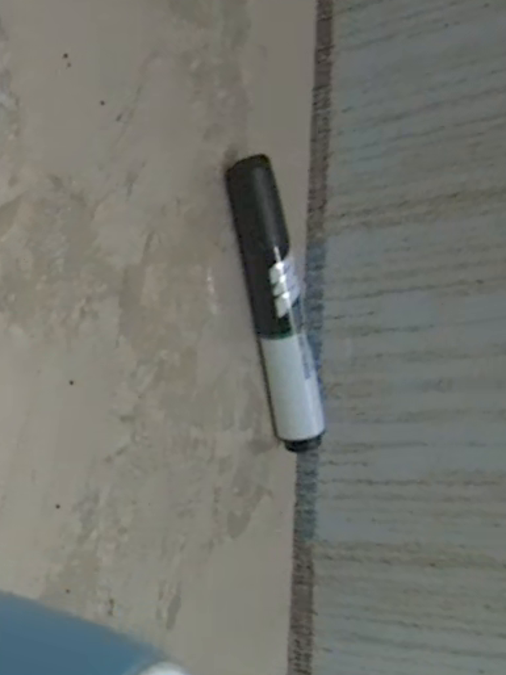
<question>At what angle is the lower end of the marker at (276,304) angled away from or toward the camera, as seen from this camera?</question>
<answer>27° away</answer>
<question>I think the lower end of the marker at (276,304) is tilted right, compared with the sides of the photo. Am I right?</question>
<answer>Yes</answer>
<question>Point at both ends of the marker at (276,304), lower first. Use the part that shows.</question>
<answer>(306,450) and (246,157)</answer>
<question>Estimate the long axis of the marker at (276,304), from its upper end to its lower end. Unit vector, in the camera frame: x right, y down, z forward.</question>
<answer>[0.20, 0.86, 0.47]</answer>
